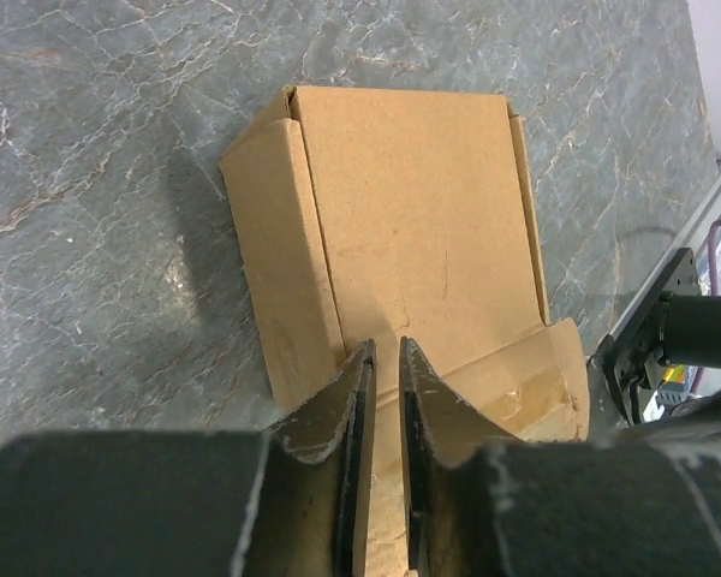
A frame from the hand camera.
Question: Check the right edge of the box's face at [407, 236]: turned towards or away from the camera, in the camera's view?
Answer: away

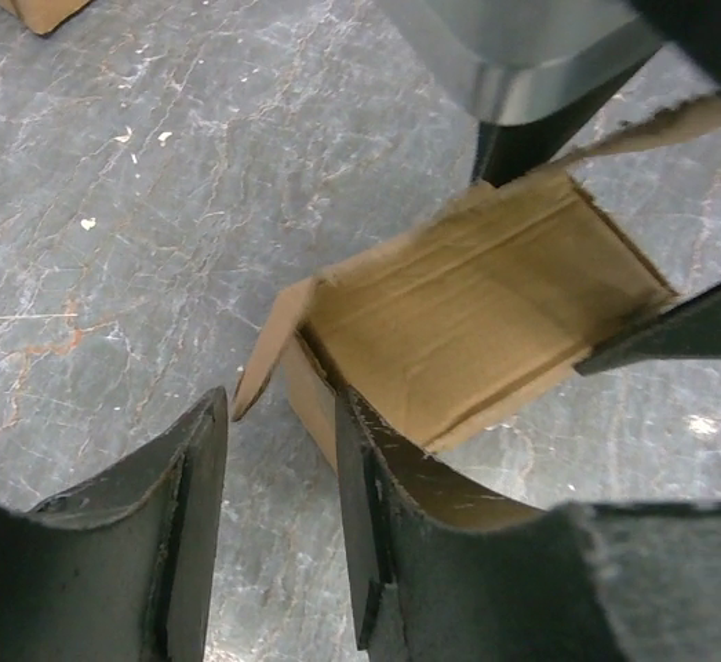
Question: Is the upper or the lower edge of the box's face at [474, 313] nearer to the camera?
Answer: lower

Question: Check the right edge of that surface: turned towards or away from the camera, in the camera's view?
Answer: away

